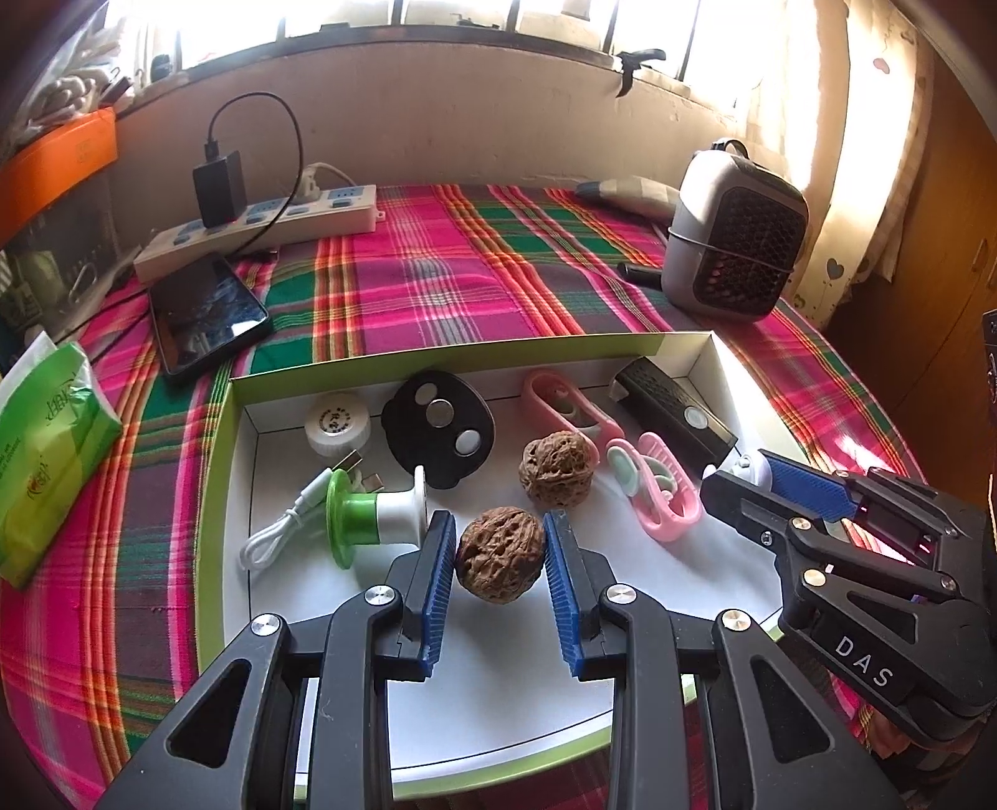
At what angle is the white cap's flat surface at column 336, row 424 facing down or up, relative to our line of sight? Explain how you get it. Normal (right, down, forward): [0.11, -0.66, -0.74]
Result: Up by 40 degrees
